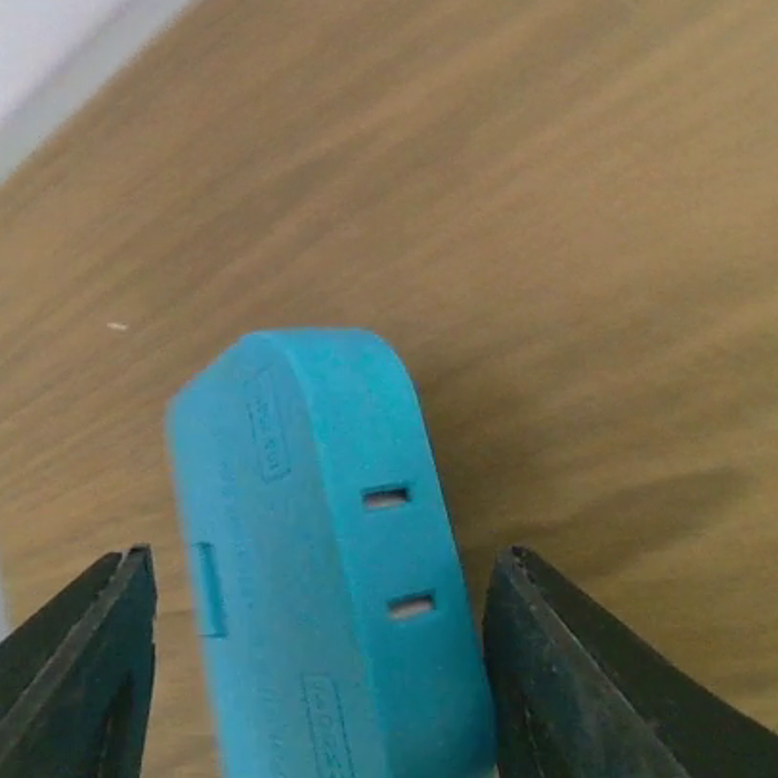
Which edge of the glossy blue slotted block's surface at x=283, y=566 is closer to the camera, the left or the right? right
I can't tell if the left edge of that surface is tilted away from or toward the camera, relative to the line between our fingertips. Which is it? away
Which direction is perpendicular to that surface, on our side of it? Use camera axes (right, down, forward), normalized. [-0.78, 0.07, -0.63]
